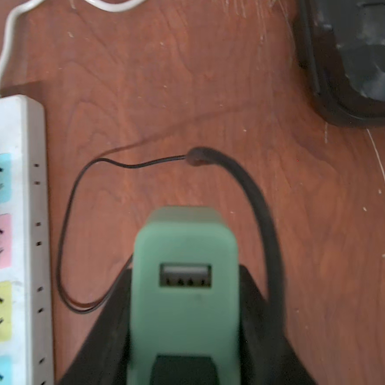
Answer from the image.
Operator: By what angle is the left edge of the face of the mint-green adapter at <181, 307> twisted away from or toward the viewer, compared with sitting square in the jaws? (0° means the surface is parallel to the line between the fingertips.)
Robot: Away from the viewer by 2°
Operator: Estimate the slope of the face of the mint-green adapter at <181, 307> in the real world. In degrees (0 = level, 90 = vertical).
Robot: 9°
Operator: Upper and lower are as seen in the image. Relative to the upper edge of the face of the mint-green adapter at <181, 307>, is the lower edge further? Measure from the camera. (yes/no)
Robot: Yes
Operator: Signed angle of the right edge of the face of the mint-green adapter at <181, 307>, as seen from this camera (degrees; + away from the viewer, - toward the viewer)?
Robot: -4
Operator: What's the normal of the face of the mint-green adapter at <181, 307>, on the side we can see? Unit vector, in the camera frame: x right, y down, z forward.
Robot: (-0.03, 0.10, -0.99)
